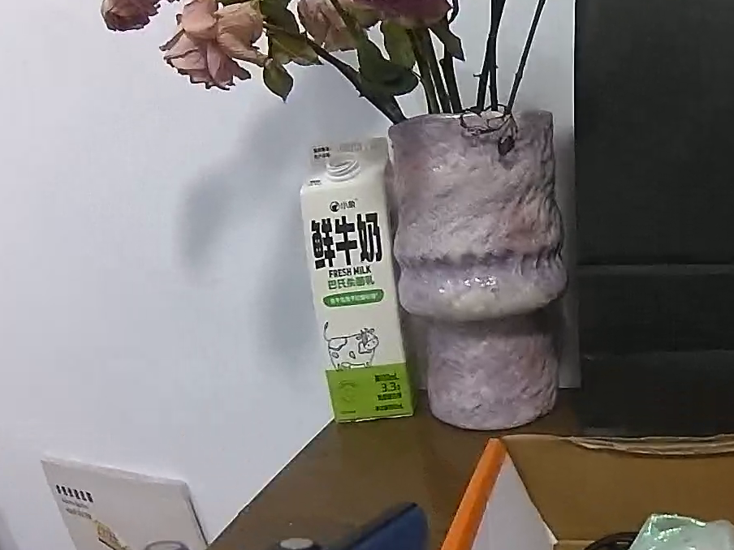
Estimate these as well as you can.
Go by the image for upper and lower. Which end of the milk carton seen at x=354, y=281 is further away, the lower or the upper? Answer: Lower
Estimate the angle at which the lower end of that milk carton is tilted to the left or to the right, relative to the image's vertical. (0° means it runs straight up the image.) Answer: 8 degrees right
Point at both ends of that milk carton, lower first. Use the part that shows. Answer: x=378, y=420 and x=340, y=142
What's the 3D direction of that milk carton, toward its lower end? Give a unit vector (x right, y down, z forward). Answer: (0.14, 0.98, 0.13)
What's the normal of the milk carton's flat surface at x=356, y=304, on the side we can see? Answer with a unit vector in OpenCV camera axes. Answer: (-0.21, 0.17, -0.96)
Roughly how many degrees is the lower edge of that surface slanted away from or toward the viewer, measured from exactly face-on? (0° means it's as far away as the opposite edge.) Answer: 13 degrees away
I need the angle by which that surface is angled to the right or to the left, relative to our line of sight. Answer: 13 degrees left
